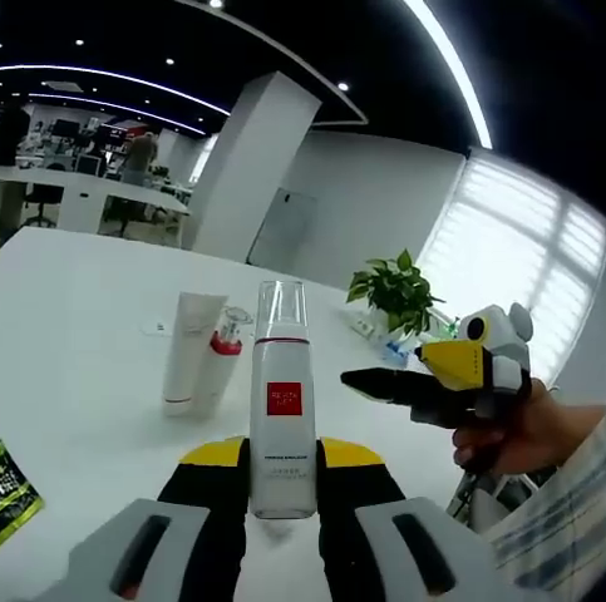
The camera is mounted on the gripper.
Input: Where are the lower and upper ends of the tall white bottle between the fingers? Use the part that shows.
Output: <283, 518> and <281, 281>
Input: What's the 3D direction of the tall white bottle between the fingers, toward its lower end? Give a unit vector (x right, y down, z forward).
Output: [0.06, 0.78, -0.63]
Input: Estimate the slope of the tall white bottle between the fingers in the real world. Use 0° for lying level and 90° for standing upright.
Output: 28 deg.
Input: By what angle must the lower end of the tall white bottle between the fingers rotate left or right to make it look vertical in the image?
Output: 0 deg.
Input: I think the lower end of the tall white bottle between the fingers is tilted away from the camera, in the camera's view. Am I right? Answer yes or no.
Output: No.
